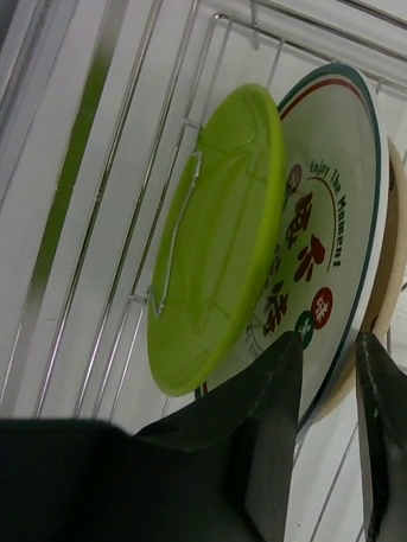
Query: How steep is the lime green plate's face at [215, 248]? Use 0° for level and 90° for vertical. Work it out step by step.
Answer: Normal (right, down, forward): [-0.90, -0.23, -0.37]
Up: [-0.20, 0.12, -0.97]
Result: 59 degrees.
